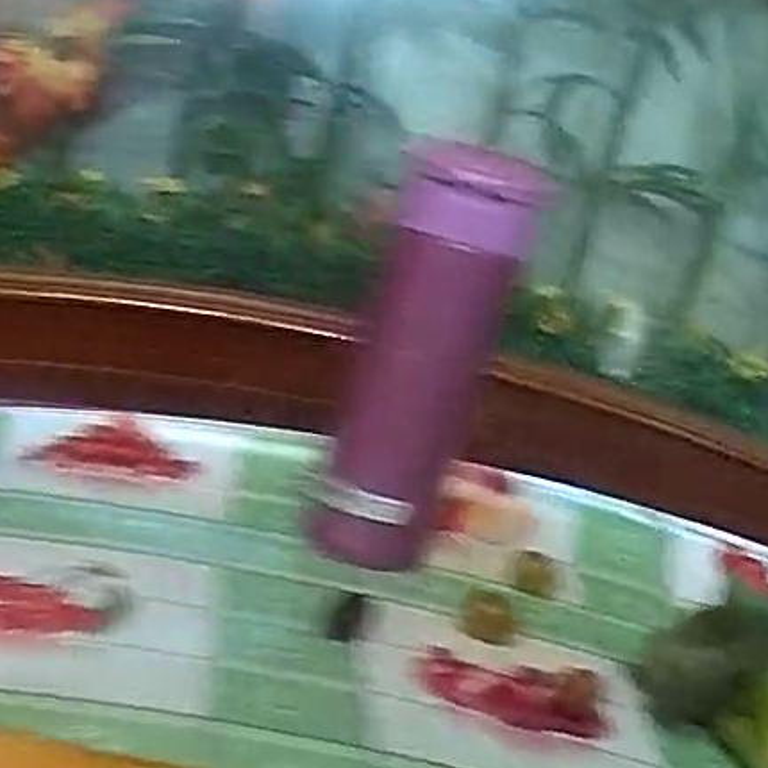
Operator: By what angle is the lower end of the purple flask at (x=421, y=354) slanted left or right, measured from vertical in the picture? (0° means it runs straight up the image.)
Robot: Left by 18°.
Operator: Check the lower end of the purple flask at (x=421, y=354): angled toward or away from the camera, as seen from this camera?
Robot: Away.
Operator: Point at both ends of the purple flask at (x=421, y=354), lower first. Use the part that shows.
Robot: (x=356, y=564) and (x=489, y=150)
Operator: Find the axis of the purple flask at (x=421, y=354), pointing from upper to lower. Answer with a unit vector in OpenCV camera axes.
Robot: x=-0.27, y=0.94, z=0.22
